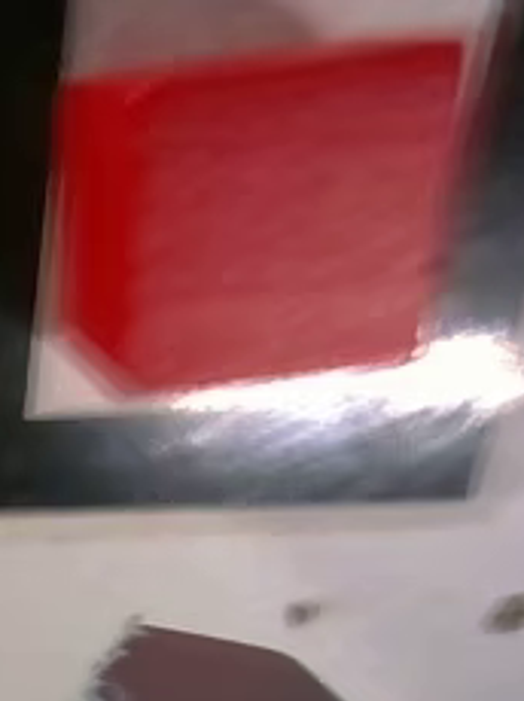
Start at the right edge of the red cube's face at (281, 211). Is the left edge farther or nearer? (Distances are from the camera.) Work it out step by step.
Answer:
Normal (right, down, forward): x=0.30, y=0.22, z=-0.93
Result: Nearer.
